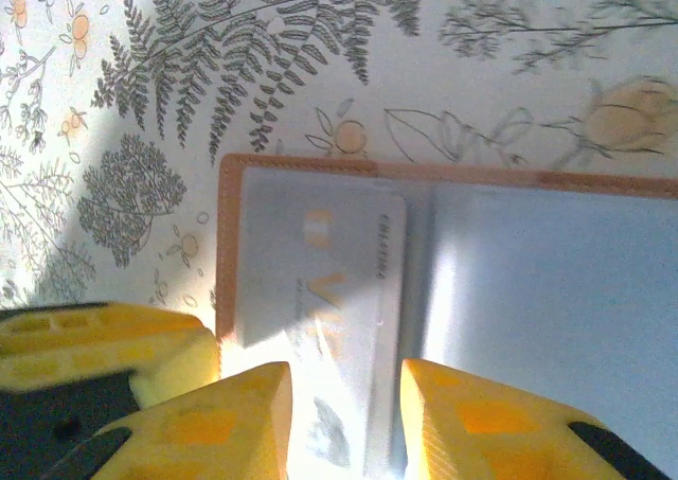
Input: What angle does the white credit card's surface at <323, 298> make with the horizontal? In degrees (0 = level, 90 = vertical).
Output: 1°.
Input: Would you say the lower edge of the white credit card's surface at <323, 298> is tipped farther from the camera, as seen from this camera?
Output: Yes.
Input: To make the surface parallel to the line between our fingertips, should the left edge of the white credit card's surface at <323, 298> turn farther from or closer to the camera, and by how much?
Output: Turn it closer to the camera by 29°.
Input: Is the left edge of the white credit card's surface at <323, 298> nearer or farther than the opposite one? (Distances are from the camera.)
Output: Farther.
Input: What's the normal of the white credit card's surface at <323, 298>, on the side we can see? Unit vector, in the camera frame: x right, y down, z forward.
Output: x=-0.48, y=0.07, z=-0.87
